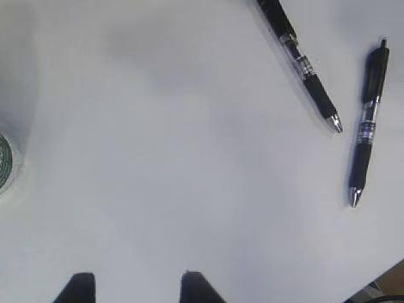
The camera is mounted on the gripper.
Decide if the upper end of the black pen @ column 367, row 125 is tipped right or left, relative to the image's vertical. right
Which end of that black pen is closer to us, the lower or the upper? lower
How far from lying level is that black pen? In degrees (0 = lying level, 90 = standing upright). 0 degrees
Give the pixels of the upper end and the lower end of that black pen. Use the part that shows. column 381, row 39 and column 353, row 206
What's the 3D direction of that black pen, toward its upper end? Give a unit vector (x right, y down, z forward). x=0.18, y=-0.96, z=0.21
